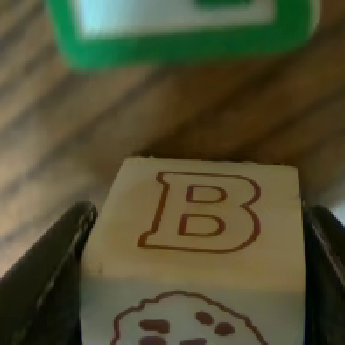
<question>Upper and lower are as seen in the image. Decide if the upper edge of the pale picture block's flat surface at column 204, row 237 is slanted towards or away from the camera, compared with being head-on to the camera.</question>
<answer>Away</answer>
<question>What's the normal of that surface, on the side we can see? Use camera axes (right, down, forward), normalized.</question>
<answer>x=0.01, y=-0.85, z=-0.53</answer>
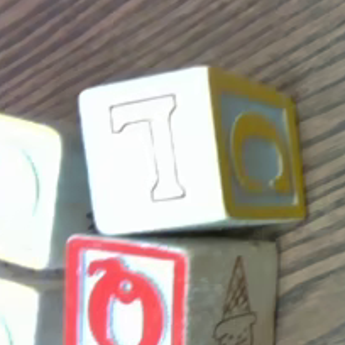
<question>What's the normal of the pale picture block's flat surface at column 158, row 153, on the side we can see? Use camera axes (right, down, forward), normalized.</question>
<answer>x=-0.66, y=-0.05, z=-0.75</answer>
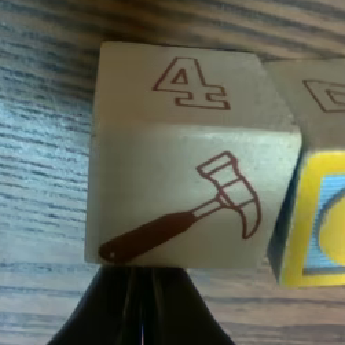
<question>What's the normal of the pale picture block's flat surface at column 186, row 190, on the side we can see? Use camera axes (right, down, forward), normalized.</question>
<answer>x=0.09, y=0.57, z=-0.82</answer>
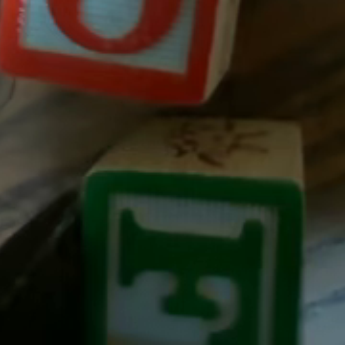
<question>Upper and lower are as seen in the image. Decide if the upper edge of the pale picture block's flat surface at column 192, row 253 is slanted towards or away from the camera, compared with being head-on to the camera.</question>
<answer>Towards</answer>
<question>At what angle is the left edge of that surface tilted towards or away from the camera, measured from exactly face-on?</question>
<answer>Away by 8°</answer>
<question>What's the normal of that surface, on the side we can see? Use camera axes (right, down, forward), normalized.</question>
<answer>x=-0.15, y=0.33, z=-0.93</answer>
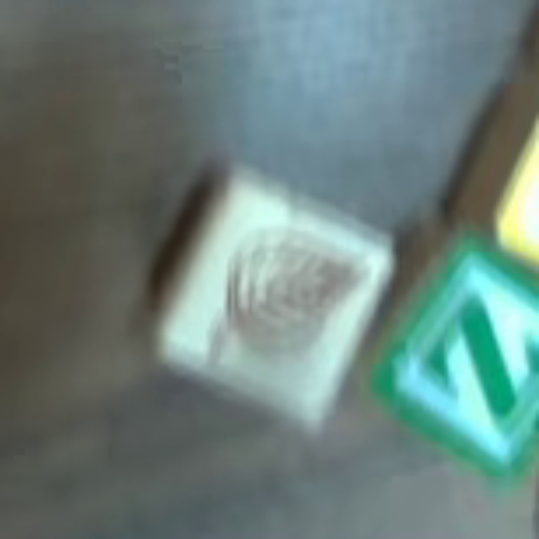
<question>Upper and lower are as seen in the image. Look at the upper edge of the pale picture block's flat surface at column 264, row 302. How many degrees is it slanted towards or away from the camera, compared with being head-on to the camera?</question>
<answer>Towards by 10°</answer>
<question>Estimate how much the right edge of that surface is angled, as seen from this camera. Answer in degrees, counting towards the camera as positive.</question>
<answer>-5</answer>
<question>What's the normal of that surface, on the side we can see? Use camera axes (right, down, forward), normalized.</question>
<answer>x=0.09, y=0.14, z=-0.99</answer>
